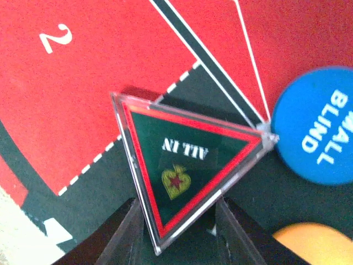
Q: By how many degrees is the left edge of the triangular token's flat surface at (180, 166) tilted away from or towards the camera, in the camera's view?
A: 1 degree away from the camera
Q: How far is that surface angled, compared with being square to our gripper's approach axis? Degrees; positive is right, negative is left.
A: -2
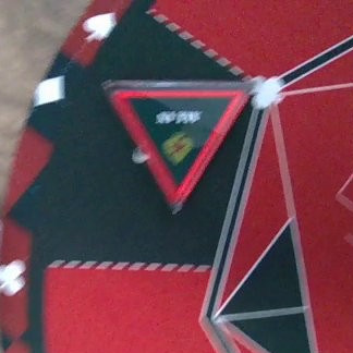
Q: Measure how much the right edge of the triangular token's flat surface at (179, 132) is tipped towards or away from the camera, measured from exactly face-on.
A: 5 degrees away from the camera
